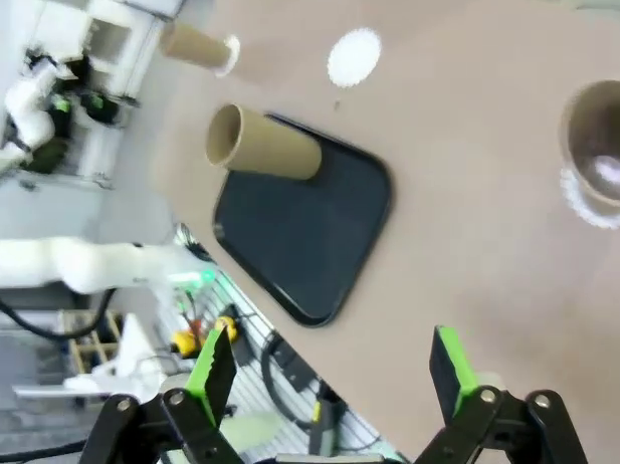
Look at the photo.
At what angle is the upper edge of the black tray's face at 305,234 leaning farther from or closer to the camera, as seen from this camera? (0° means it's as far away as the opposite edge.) Farther by 6°
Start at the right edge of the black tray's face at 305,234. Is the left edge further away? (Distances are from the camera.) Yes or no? Yes
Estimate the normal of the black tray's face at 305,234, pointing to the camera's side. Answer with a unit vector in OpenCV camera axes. x=-0.68, y=-0.08, z=-0.73
